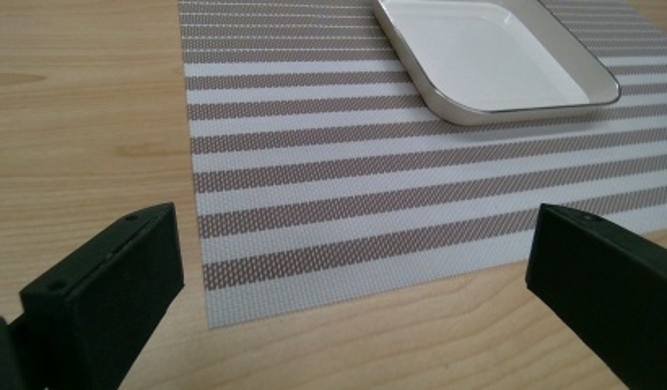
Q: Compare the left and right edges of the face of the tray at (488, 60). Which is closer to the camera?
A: Left
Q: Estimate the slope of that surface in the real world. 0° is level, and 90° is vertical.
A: 0 degrees
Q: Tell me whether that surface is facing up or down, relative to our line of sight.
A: Up
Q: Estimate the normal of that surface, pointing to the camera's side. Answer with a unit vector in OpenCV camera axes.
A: [0.20, -0.52, -0.83]
